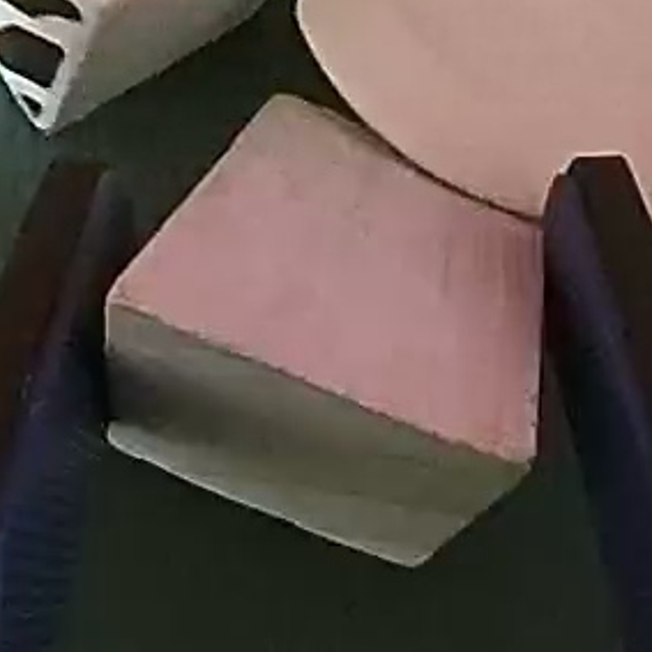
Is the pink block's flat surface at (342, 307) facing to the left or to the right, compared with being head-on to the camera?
To the right.
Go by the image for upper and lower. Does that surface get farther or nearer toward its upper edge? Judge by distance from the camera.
Farther.
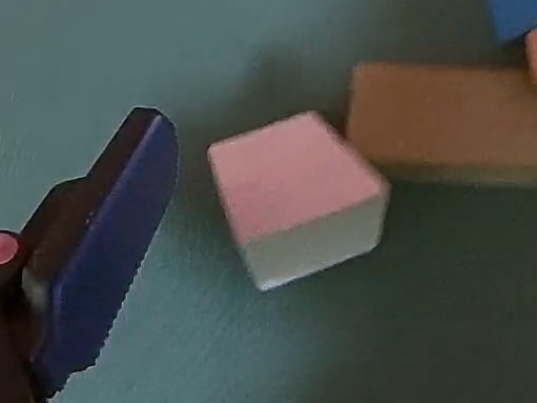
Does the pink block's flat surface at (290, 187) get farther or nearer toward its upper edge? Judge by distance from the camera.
Farther.
